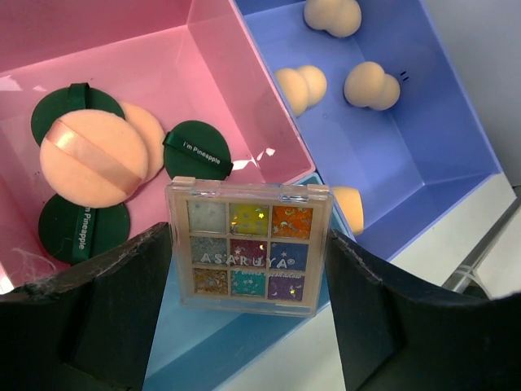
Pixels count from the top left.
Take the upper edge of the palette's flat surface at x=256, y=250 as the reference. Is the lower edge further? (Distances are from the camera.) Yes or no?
Yes
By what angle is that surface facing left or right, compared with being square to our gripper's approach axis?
3° left
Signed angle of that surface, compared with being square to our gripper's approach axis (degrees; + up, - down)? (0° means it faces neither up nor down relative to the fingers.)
28
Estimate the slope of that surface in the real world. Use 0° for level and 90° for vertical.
39°
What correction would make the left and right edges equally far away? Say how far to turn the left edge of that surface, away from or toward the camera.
Turn it 4° toward the camera
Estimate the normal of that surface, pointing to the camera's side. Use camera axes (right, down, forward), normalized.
(-0.05, 0.38, -0.92)
